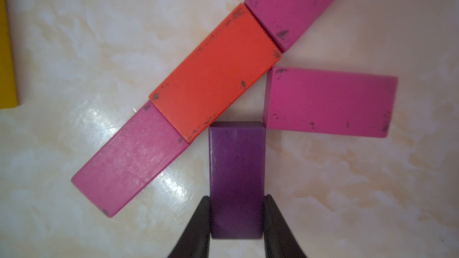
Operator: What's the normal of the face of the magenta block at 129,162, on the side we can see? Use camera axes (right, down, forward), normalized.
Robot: x=-0.01, y=0.25, z=-0.97
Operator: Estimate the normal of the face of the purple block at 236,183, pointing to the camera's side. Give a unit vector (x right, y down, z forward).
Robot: x=-0.04, y=0.19, z=-0.98
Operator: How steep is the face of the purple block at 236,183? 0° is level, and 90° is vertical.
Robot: 3 degrees
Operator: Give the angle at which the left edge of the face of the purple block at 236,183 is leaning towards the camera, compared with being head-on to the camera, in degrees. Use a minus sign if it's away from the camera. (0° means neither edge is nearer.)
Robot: 0
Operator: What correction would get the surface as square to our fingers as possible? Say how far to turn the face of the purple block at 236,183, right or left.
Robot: turn it right by 1 degree
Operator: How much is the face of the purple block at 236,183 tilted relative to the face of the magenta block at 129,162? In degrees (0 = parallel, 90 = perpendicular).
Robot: 4 degrees
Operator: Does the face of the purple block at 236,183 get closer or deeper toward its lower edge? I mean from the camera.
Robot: deeper
